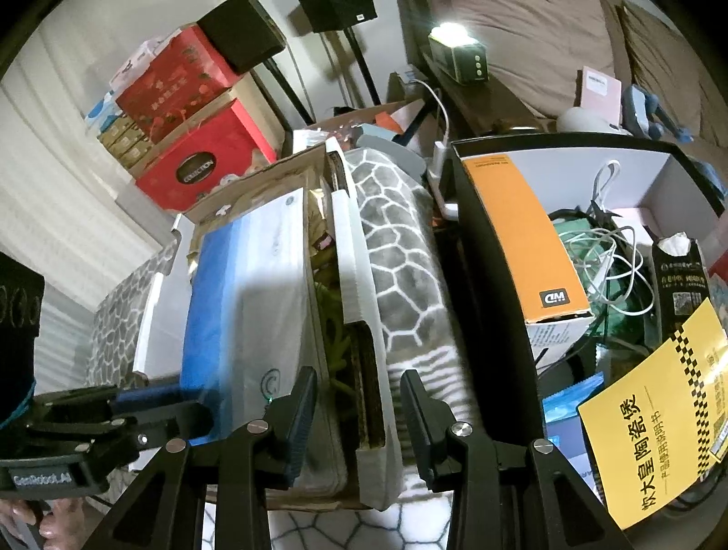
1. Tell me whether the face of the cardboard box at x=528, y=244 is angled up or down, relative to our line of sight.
Up.
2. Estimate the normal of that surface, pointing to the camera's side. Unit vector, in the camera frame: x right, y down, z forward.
x=-0.28, y=-0.59, z=-0.75
